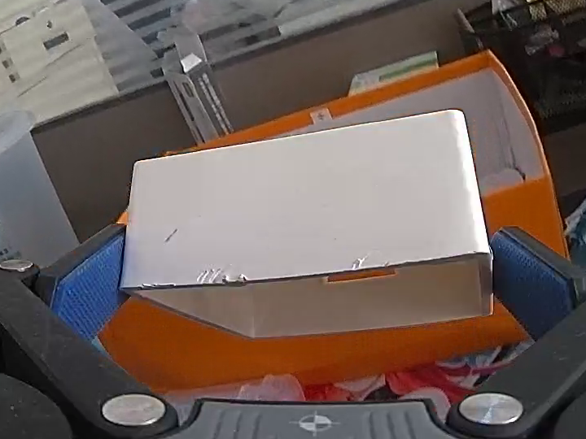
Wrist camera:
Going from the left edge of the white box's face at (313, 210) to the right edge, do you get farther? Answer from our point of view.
No.
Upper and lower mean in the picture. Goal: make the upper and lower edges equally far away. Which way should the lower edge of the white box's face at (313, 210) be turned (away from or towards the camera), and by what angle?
Turn it 30 degrees away from the camera.
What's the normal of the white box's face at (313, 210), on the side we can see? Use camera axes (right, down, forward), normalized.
[-0.22, -0.48, -0.85]
